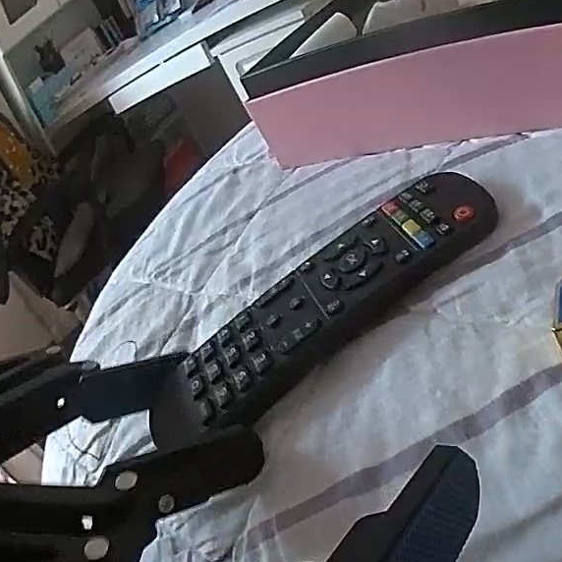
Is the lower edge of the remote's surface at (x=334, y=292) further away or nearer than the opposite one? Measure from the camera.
Nearer
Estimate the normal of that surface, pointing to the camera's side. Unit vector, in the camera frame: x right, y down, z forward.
[-0.50, -0.66, -0.56]
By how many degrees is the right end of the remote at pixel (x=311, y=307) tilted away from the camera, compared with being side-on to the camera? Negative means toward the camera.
-2
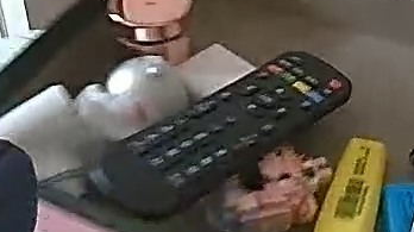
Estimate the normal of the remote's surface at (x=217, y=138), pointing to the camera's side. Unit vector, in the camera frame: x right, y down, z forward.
[0.12, -0.72, -0.68]
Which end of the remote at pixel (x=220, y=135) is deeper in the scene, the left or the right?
The right end
